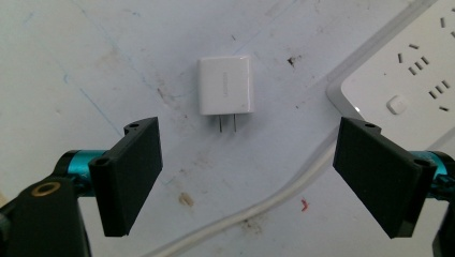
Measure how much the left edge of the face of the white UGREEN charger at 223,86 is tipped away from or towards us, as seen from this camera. 4° away
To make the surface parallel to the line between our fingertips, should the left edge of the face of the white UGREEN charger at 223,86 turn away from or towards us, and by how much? turn it 3° towards us
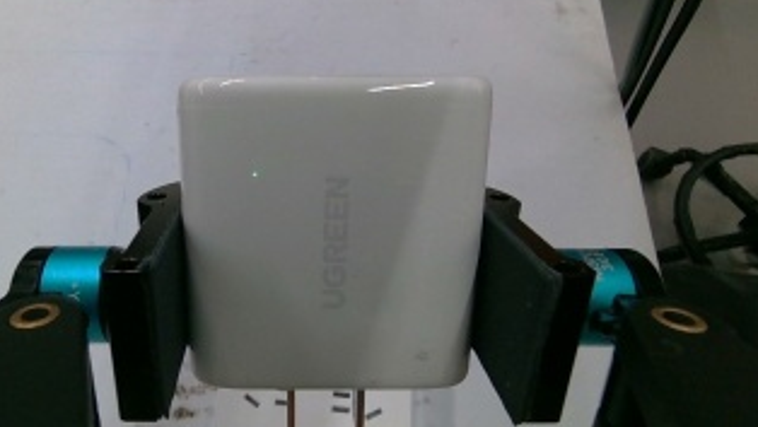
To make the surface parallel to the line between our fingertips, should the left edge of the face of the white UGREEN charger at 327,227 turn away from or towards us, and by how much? turn it 2° towards us
